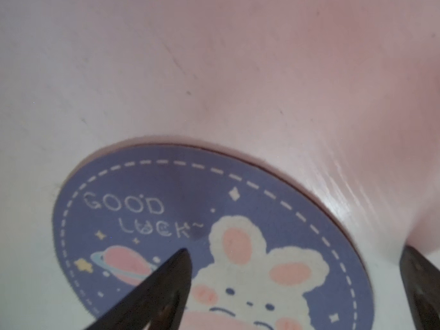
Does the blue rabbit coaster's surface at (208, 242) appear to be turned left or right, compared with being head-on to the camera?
left
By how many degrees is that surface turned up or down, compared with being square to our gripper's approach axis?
4 degrees up
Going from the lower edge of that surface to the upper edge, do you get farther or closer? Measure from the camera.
closer
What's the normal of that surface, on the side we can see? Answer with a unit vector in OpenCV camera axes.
[-0.43, 0.47, -0.77]
